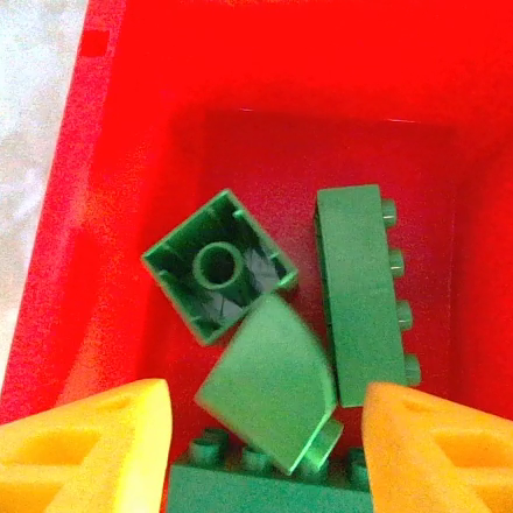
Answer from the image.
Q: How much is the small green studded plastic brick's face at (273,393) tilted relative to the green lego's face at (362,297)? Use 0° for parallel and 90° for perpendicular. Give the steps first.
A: Normal (right, down, forward): (0.01, -0.13, -0.99)
Other normal: (-0.15, -0.17, -0.97)
Result: 9 degrees
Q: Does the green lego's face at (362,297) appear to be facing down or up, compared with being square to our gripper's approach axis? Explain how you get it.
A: Normal (right, down, forward): (-0.15, -0.17, -0.97)
Fingers: (0.02, -0.48, 0.88)
Result: Up
